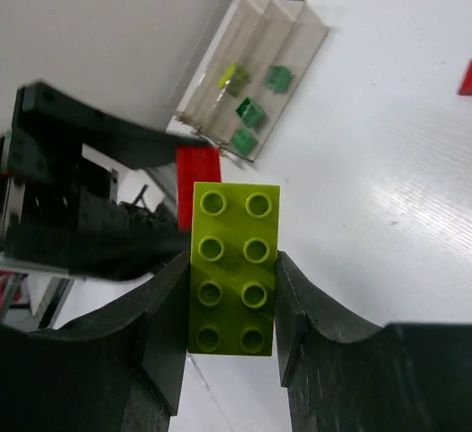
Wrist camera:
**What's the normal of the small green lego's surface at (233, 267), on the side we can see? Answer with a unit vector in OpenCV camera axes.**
[0.02, -0.07, -1.00]

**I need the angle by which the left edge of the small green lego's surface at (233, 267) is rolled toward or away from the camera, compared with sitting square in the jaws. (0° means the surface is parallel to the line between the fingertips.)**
toward by 3 deg

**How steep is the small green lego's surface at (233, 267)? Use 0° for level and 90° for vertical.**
48 deg

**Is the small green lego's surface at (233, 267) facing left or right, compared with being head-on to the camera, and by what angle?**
right by 1 deg

